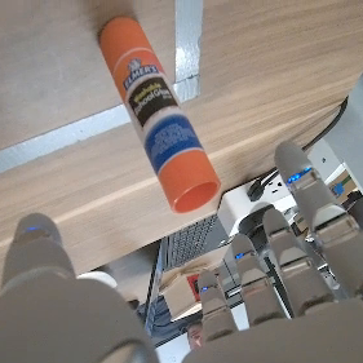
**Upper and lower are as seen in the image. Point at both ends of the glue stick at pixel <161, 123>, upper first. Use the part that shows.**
<109, 21> and <202, 205>

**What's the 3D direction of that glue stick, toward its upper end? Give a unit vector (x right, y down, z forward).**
x=-0.44, y=-0.80, z=0.42

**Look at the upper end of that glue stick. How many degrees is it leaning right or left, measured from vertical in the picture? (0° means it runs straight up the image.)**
27 degrees left.

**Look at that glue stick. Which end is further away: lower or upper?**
The upper end.

